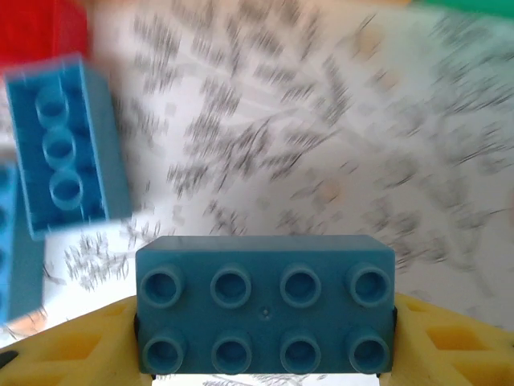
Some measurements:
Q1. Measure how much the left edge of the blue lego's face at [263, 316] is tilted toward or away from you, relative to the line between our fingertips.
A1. Toward by 1 deg.

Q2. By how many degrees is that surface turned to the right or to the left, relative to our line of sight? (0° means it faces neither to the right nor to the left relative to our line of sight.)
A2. Right by 2 deg.

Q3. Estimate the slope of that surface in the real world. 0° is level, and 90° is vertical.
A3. 5 deg.

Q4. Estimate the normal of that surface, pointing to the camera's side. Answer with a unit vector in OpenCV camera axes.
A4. x=0.01, y=0.00, z=-1.00

